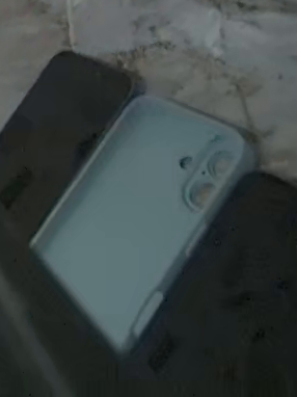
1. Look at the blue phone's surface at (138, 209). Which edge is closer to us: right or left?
right
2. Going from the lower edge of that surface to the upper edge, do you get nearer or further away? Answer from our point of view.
further away
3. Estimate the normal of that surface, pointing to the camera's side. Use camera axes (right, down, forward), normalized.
(-0.46, -0.54, -0.71)
